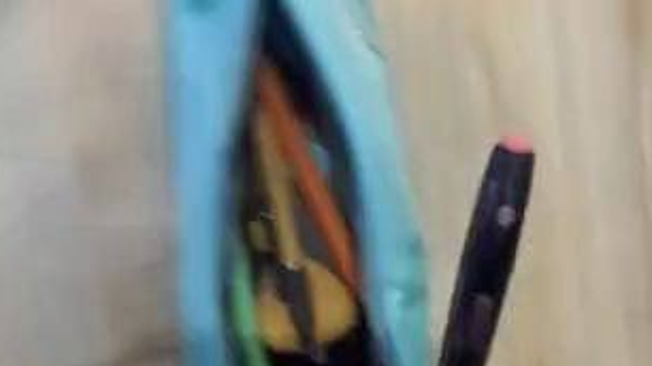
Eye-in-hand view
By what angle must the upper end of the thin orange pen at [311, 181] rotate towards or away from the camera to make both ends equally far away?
Turn it 10 degrees towards the camera.
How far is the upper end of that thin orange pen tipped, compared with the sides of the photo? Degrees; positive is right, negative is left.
-24
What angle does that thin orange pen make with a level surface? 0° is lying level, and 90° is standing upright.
5 degrees.
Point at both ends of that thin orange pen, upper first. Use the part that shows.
[257, 62] and [360, 291]
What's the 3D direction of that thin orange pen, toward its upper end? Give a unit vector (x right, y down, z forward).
x=-0.40, y=-0.90, z=0.16
